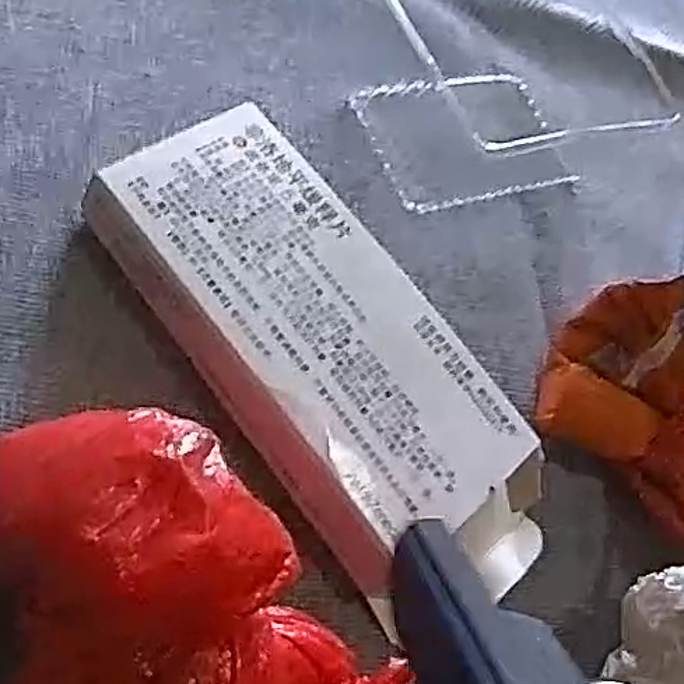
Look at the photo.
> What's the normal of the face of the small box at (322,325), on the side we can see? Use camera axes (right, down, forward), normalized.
(0.40, -0.39, -0.83)
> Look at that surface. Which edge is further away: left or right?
The right edge
